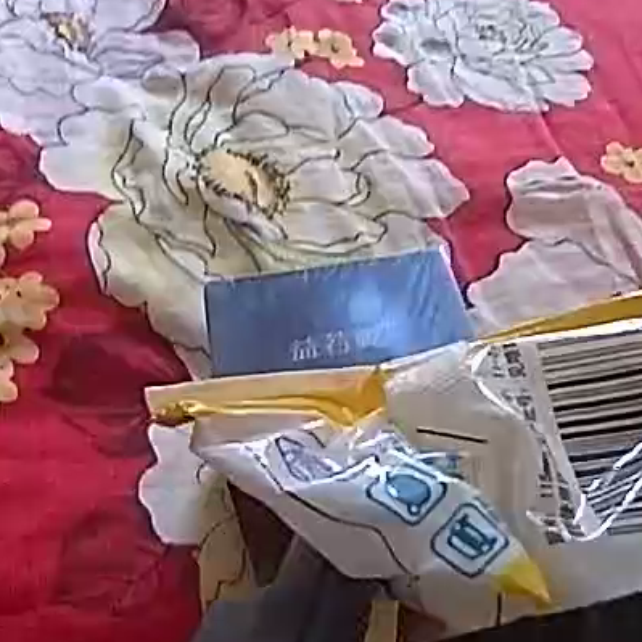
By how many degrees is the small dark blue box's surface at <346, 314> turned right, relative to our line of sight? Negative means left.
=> -5
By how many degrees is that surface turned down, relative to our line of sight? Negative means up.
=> -45
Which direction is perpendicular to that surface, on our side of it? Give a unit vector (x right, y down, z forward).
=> [-0.08, -0.70, -0.71]
